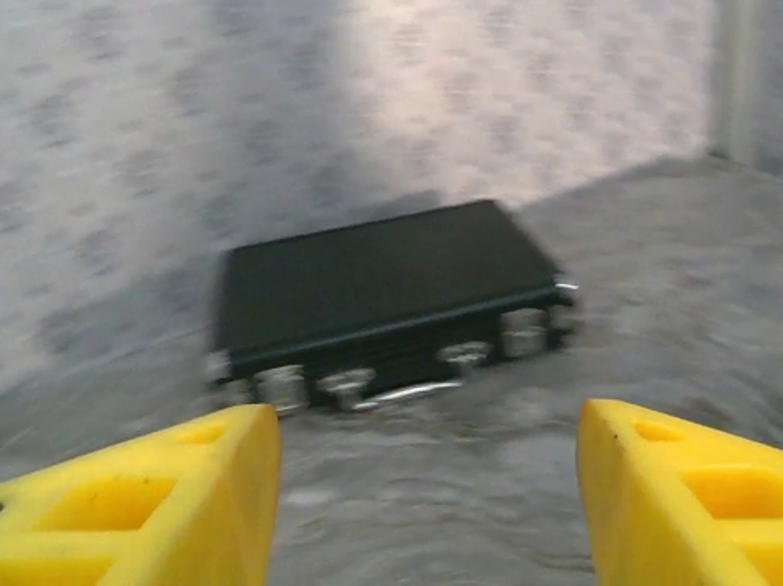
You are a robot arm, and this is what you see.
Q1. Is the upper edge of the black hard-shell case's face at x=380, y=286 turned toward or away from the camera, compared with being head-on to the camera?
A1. away from the camera

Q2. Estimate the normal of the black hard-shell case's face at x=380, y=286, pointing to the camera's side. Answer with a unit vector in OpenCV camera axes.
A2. [-0.13, -0.83, -0.54]

